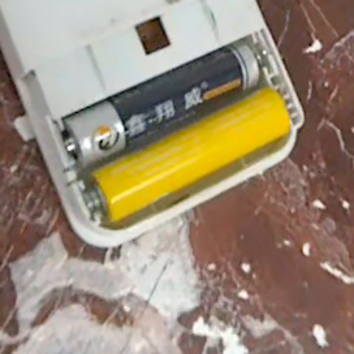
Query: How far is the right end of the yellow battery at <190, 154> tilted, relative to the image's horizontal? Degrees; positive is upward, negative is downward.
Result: 26
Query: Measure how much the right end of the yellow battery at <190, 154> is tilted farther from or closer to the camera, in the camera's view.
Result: 20° farther
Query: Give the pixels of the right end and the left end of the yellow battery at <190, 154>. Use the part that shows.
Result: <287, 106> and <91, 203>
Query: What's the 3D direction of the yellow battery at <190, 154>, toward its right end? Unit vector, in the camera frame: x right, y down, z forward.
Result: [0.86, -0.40, 0.32]
